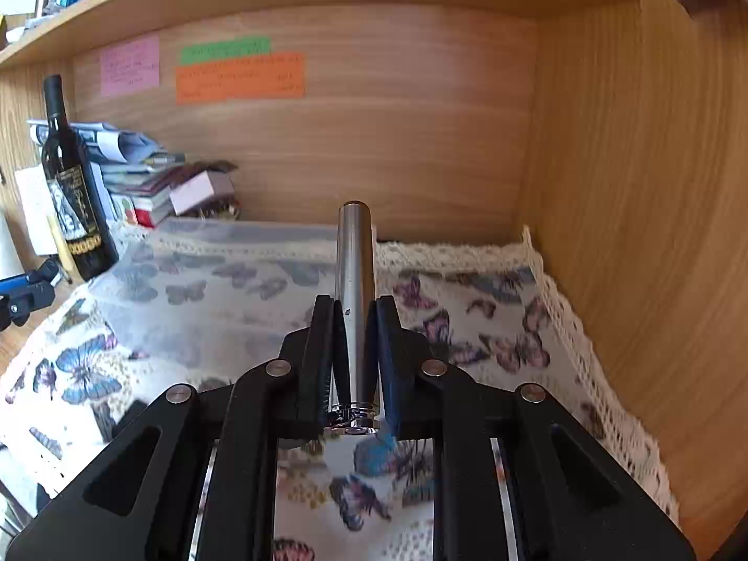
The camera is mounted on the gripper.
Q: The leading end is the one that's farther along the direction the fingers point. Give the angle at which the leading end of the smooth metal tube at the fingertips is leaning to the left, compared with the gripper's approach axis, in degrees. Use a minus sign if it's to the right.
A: 2
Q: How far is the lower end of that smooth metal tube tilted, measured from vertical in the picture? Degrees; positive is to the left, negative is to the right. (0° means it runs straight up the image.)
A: -3
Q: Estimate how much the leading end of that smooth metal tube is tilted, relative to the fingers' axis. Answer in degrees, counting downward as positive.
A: -28
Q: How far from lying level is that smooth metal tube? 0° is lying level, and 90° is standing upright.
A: 15 deg.
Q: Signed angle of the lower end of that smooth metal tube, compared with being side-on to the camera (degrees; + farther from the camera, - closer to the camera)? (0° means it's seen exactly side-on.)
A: -36
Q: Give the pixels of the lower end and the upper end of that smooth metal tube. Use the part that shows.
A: [363, 433] and [351, 201]
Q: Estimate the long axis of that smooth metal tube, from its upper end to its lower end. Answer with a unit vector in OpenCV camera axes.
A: [0.08, 0.79, -0.61]
